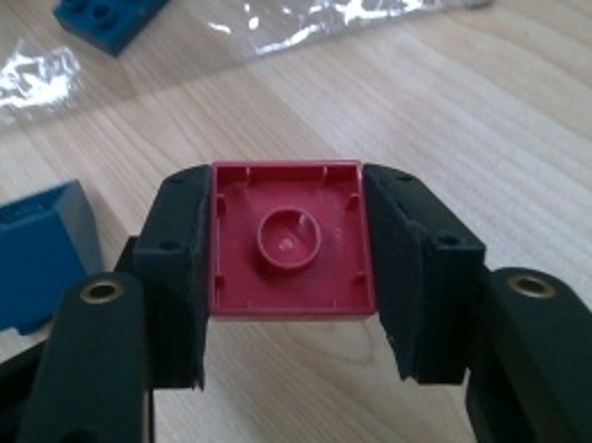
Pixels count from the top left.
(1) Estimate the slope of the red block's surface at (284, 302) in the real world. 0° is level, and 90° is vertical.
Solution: 6°
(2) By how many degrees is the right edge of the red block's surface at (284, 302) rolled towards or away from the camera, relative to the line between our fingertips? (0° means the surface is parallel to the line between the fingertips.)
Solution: Towards by 1°
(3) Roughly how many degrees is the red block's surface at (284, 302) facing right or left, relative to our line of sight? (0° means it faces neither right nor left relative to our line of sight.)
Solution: Right by 3°
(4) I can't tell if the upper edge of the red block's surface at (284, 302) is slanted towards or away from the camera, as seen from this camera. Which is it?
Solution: Away
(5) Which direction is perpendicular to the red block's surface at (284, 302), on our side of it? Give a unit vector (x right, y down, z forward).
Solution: [0.08, -0.31, -0.95]
